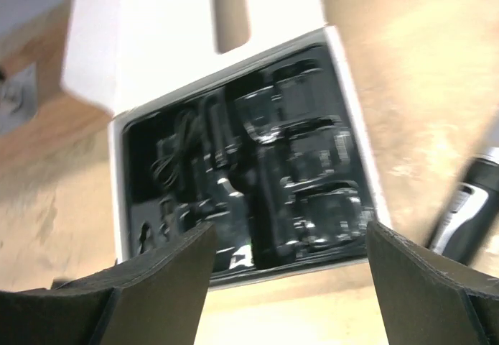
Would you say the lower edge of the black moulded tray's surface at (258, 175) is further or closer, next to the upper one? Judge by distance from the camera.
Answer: Closer.
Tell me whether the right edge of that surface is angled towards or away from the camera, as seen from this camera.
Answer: Towards.
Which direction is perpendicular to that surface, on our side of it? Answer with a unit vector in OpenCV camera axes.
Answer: x=-0.46, y=-0.18, z=-0.87
